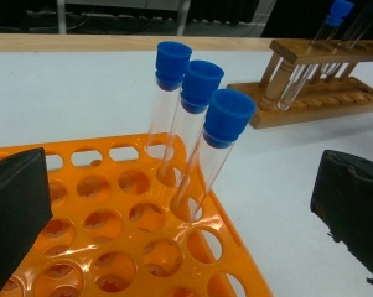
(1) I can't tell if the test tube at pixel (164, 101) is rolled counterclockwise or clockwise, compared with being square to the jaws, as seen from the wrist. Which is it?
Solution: CW
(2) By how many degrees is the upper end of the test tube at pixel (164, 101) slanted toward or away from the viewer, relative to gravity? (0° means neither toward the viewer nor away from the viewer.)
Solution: toward by 5°
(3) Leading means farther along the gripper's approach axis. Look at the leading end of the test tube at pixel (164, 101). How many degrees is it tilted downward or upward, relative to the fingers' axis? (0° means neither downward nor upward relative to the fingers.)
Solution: down by 59°
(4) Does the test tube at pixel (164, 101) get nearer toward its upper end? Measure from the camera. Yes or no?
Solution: yes
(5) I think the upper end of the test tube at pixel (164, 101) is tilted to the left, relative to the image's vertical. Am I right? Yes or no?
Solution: no
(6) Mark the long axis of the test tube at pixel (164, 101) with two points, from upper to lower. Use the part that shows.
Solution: (175, 42) and (153, 157)
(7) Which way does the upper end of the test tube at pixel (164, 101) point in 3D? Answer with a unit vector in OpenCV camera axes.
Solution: [0.21, -0.65, -0.73]
